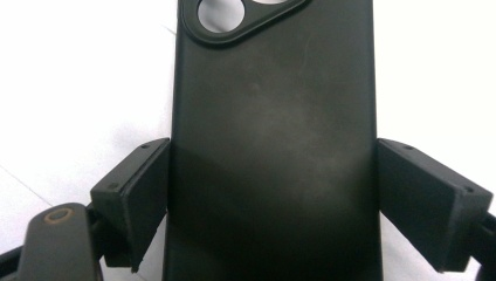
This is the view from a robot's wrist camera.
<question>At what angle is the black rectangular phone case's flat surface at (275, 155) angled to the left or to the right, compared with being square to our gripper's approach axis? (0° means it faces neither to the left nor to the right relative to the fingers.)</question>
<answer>1 degree to the right</answer>
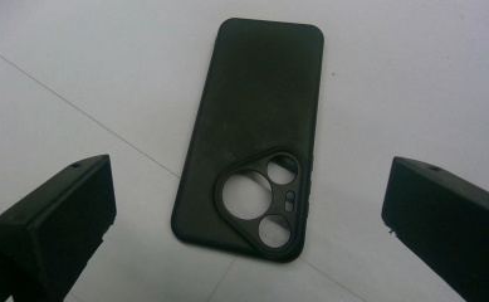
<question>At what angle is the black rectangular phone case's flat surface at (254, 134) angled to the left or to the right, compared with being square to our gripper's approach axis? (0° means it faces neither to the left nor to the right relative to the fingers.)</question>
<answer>8 degrees to the left</answer>
